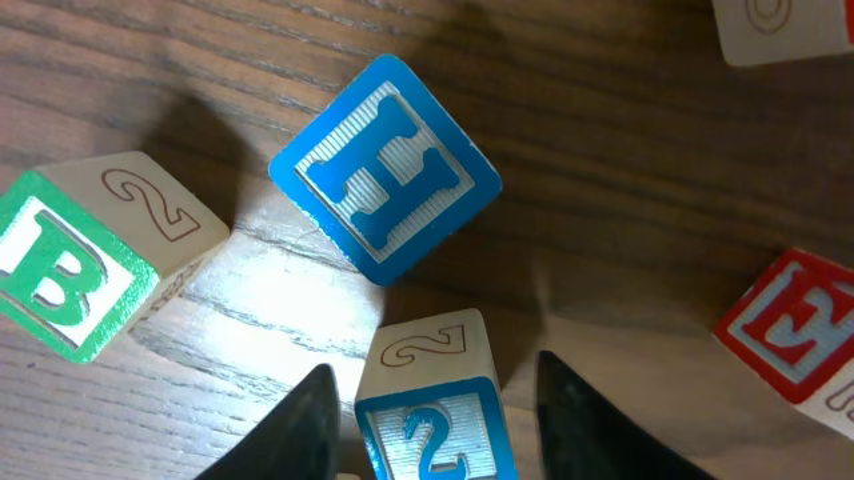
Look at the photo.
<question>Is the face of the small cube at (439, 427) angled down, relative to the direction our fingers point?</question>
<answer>No</answer>
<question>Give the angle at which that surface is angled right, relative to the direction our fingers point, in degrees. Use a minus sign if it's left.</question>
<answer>-2</answer>
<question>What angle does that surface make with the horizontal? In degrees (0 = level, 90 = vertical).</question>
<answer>3 deg</answer>
